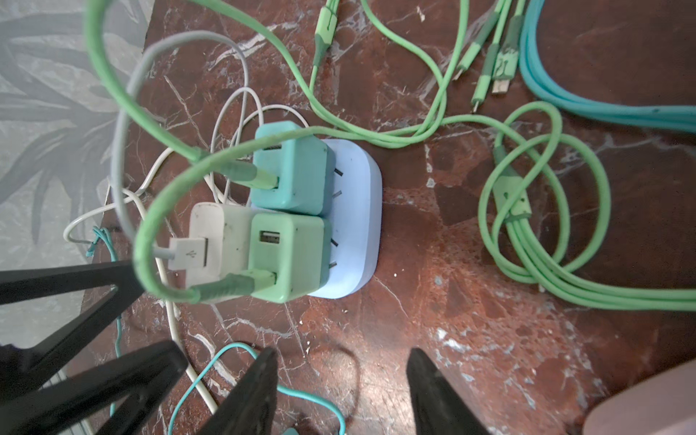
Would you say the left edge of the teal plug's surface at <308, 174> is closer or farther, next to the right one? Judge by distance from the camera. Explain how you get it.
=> Normal (right, down, forward): [0.90, 0.07, -0.42]
Result: Closer.
